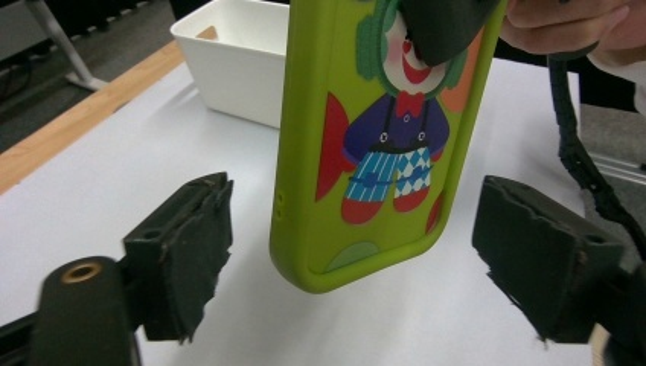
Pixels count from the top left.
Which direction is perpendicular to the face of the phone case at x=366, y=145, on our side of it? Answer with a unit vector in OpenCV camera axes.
[0.58, 0.36, -0.73]
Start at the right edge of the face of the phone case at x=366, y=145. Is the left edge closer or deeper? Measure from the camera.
Closer
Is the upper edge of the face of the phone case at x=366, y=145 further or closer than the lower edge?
Closer
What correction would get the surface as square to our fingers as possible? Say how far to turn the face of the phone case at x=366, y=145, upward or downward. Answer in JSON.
{"turn": "up", "degrees": 9}
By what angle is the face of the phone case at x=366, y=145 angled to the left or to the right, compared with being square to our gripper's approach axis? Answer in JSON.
{"direction": "right", "degrees": 36}
